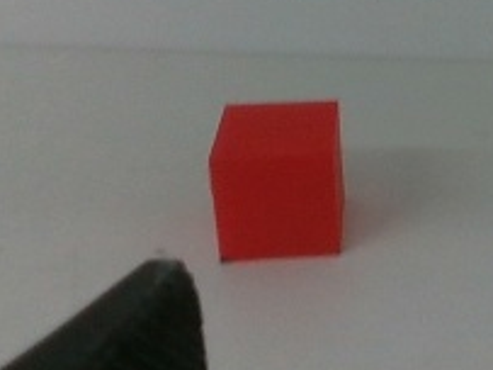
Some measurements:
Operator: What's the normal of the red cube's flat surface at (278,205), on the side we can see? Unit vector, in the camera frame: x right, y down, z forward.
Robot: (-0.06, 0.54, -0.84)
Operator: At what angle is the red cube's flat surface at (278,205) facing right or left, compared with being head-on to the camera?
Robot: 2 degrees left
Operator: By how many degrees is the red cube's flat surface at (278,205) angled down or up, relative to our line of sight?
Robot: 34 degrees down
